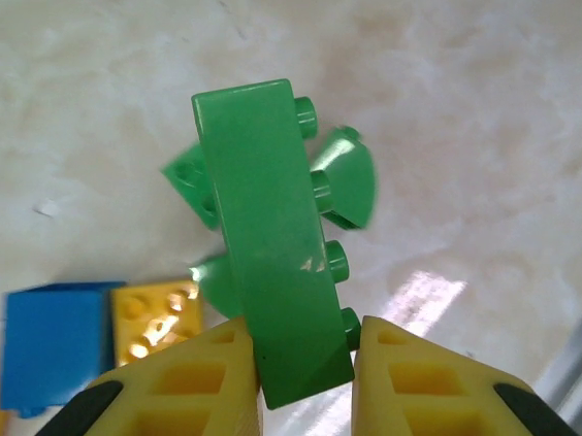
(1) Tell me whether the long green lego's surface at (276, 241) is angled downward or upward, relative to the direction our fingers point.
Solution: up
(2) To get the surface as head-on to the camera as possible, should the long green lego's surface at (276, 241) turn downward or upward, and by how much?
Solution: turn it 7 degrees up
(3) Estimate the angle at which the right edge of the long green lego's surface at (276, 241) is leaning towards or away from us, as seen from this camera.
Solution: 6 degrees away
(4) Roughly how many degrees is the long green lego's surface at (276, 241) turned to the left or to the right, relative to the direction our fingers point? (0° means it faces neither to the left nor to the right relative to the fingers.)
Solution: 11 degrees right
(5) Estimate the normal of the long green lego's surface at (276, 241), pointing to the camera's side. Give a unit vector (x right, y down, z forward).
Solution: (0.13, 0.07, -0.99)
